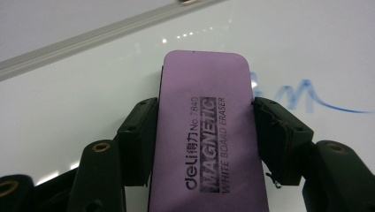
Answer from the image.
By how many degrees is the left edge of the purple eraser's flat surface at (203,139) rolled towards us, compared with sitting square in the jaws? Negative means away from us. 3
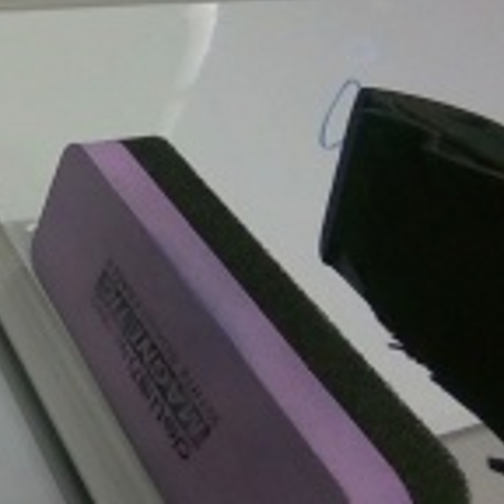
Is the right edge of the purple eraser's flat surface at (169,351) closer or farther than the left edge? closer
